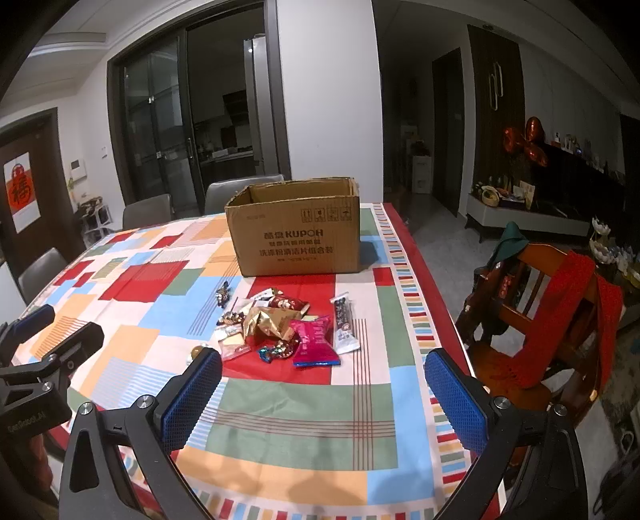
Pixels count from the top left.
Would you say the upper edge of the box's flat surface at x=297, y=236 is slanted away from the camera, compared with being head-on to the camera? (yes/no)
No

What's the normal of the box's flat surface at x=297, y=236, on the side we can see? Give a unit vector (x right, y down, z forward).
[-0.05, 0.54, -0.84]

